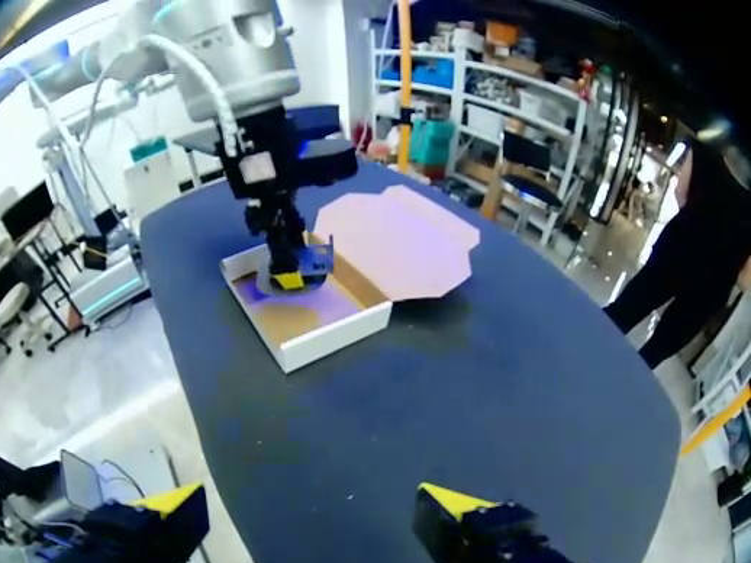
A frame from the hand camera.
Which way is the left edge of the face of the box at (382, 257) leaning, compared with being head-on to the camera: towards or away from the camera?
away
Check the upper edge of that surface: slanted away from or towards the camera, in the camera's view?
away
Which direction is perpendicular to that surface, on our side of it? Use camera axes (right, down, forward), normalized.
x=-0.13, y=-0.65, z=-0.75
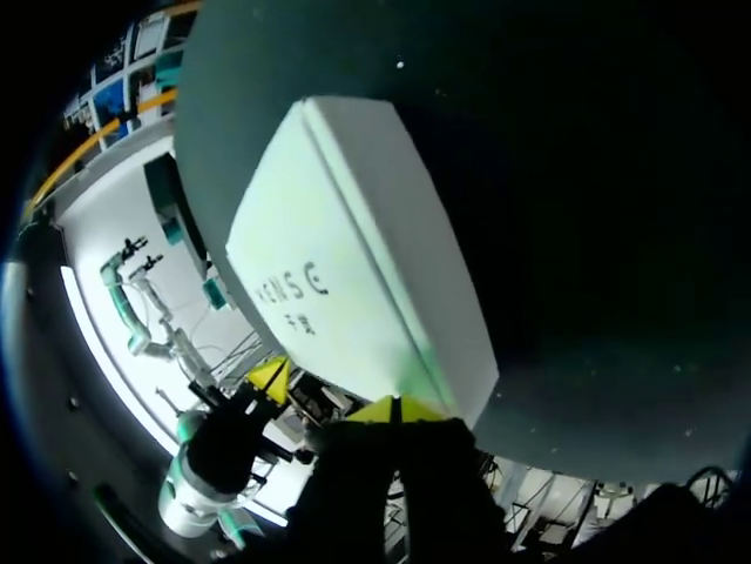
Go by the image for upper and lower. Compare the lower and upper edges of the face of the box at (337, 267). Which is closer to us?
upper
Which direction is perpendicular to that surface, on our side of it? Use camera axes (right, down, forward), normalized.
x=-0.63, y=0.49, z=-0.60
